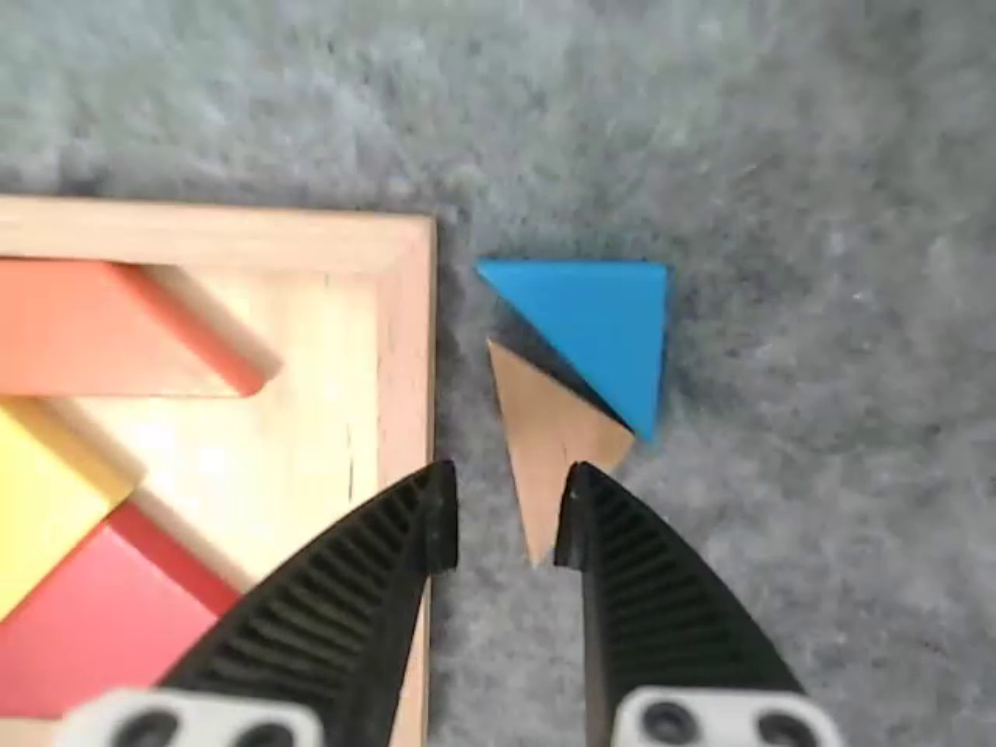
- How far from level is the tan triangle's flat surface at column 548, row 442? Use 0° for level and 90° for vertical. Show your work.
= Normal (right, down, forward): x=-0.07, y=0.27, z=-0.96
Up: x=-0.04, y=0.27, z=-0.96
Result: 2 deg.
